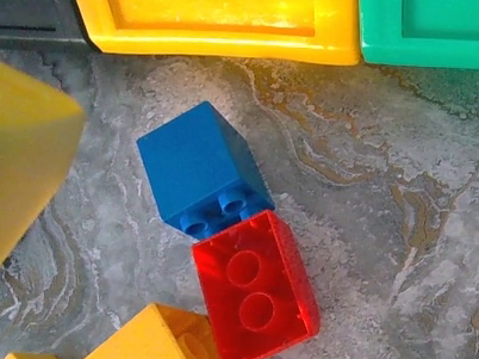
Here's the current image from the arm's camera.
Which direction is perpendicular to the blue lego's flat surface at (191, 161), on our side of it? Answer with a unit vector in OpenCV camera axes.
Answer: [-0.45, -0.40, -0.80]
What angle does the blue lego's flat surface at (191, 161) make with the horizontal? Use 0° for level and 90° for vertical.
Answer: 0°
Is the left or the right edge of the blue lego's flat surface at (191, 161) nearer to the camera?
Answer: the right edge
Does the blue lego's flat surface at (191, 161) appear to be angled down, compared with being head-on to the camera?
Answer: no
